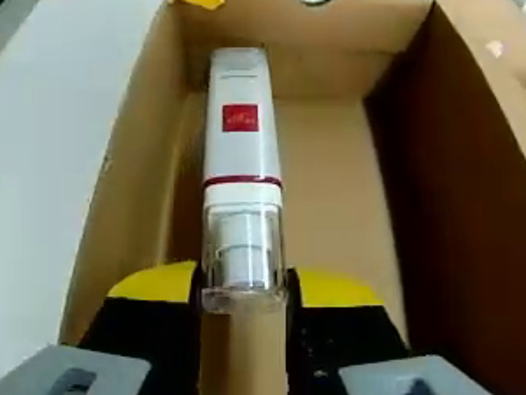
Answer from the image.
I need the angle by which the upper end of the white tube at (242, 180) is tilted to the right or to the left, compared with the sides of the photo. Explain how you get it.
Ends: upper (238, 49); lower (247, 311)
Result: 2 degrees left
